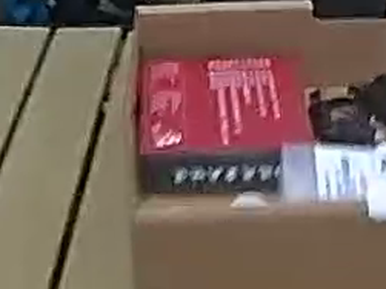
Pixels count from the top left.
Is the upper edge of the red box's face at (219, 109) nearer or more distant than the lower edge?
more distant
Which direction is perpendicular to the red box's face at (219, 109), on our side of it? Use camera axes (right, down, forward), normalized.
x=-0.01, y=-0.78, z=-0.63
